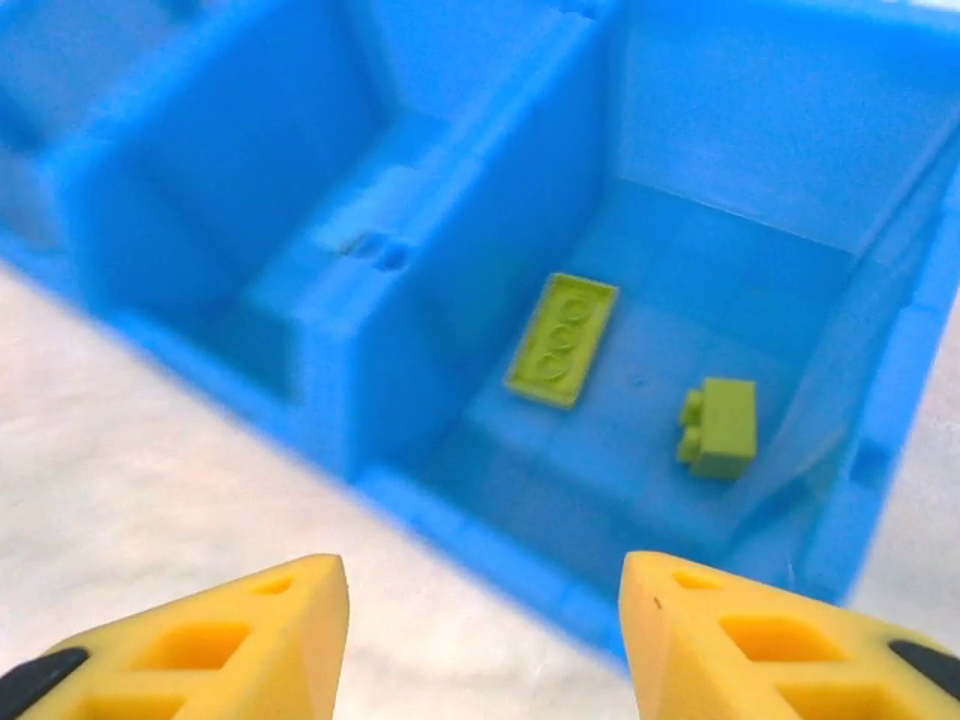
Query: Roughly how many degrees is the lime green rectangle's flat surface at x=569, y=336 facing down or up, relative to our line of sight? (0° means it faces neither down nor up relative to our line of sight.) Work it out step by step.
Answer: Normal (right, down, forward): x=-0.11, y=-0.40, z=-0.91
Result: up by 26 degrees
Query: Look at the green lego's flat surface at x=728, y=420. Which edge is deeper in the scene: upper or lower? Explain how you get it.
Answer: Normal (right, down, forward): x=-0.15, y=-0.35, z=-0.92
Result: upper
